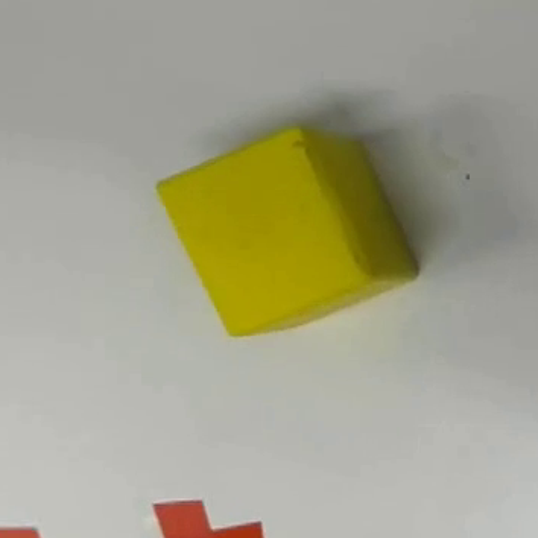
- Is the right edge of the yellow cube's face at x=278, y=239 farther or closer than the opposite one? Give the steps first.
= Normal (right, down, forward): (-0.39, 0.04, -0.92)
Result: Closer.
